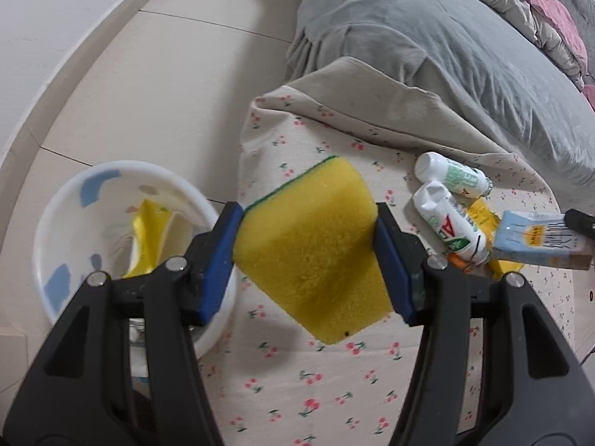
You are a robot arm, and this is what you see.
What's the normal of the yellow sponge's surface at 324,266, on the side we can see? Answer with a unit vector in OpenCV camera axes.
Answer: (0.10, 0.39, -0.92)
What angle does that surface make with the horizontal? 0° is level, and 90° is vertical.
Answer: 42 deg
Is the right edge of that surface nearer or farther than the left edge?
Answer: farther
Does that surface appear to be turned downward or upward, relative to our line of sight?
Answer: downward
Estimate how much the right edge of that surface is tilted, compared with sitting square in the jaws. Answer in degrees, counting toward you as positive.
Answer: -7
